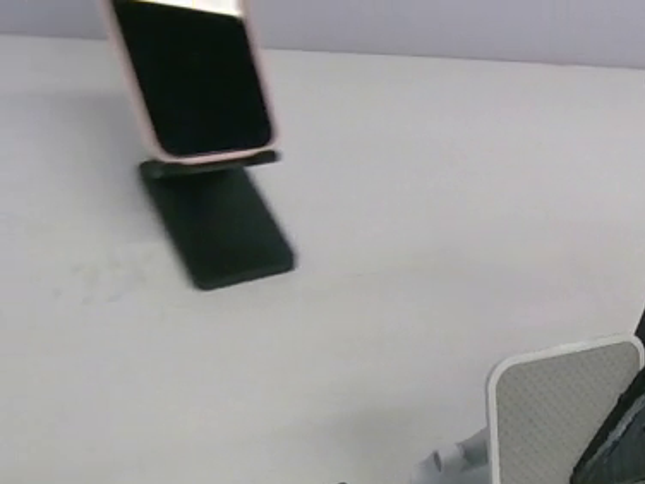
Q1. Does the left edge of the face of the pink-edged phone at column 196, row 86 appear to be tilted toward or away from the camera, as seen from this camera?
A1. Toward

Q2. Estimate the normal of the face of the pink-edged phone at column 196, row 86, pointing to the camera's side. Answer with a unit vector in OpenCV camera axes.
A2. [0.31, 0.03, -0.95]

